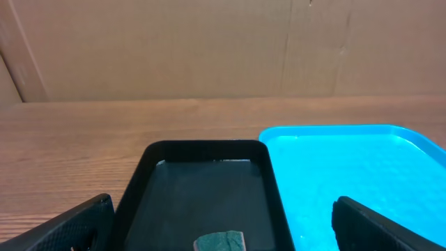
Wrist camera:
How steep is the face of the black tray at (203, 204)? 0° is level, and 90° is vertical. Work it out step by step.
Normal (right, down, forward): (-0.02, -0.86, -0.51)
Up: (-0.02, -0.87, -0.50)
Result: 1°
